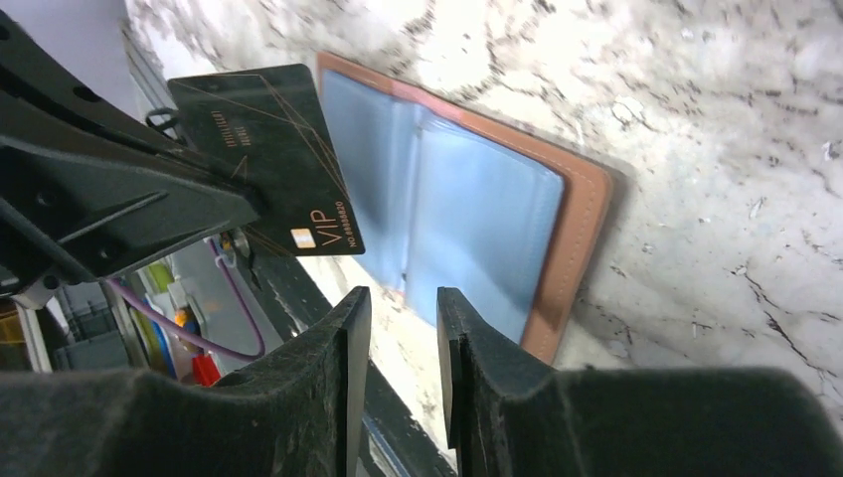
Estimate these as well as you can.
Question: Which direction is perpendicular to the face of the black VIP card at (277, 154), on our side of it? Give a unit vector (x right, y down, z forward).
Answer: [-0.08, 0.66, -0.74]

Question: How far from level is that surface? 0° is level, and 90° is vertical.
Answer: 46 degrees

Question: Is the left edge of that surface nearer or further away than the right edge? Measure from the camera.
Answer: Further away

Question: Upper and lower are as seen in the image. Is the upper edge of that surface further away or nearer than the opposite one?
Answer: Nearer

